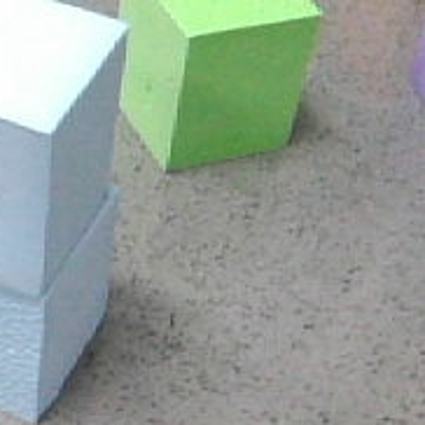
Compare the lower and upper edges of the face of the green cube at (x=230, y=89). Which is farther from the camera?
The lower edge

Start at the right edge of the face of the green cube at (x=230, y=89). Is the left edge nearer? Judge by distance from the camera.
Yes

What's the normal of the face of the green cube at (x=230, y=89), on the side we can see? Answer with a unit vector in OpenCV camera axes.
(0.46, 0.61, -0.65)

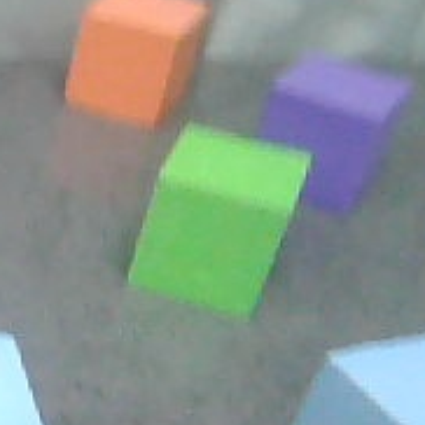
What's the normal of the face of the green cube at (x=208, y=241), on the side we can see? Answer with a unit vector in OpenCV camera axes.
(-0.17, 0.45, -0.88)

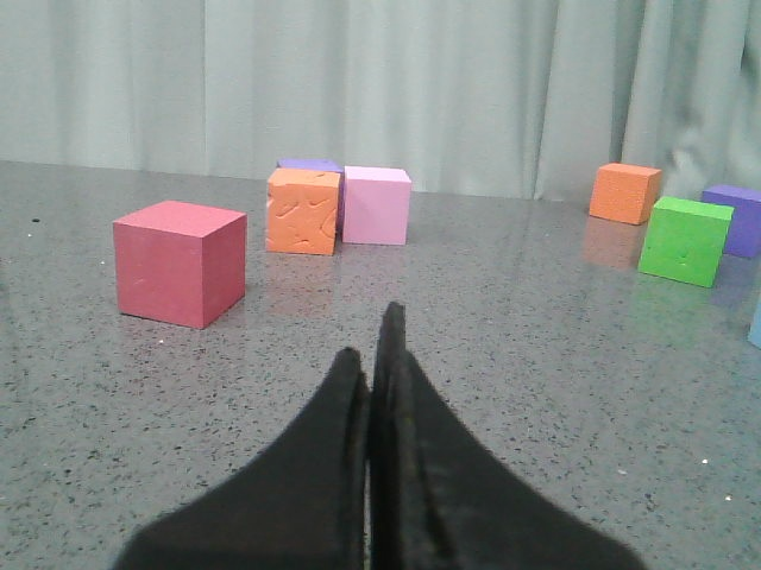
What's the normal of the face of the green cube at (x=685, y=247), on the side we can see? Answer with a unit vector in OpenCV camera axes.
(-0.53, 0.29, -0.79)

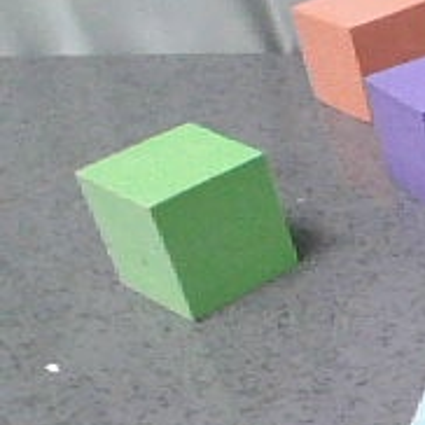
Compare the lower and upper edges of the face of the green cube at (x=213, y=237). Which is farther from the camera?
The lower edge

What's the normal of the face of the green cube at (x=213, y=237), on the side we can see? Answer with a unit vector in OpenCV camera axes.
(0.54, 0.26, -0.80)

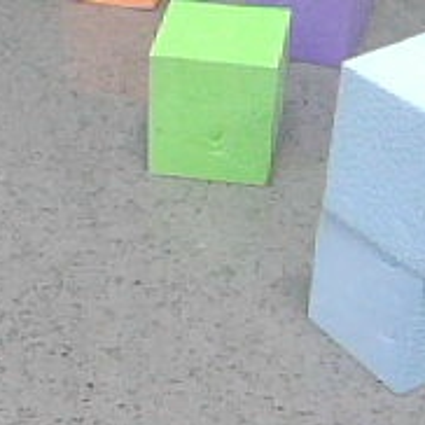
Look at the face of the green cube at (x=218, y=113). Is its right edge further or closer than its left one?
Closer

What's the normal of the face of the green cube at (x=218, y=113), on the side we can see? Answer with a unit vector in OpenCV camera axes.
(-0.15, 0.54, -0.83)

